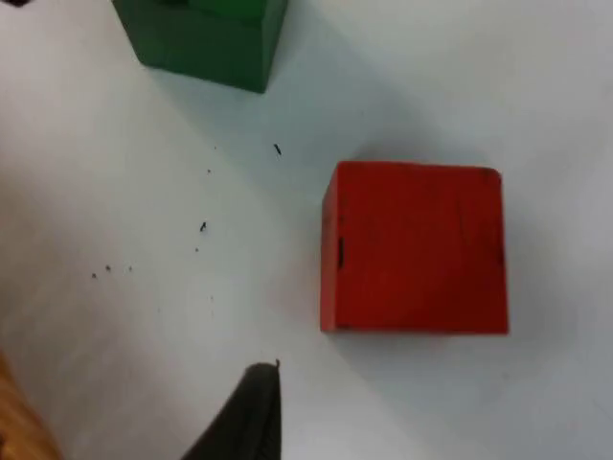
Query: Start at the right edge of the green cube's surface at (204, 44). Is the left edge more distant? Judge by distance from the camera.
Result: Yes
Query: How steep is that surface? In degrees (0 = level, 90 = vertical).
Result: 88°
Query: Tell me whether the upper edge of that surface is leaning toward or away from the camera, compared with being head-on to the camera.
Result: Toward
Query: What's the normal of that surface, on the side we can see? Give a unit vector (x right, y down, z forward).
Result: x=-0.19, y=0.96, z=-0.21
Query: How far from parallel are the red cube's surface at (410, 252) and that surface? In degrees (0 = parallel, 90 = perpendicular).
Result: 87°
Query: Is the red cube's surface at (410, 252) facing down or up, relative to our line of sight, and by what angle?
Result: Up by 13°
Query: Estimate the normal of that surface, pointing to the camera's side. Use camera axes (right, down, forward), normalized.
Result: x=0.06, y=-0.25, z=-0.97
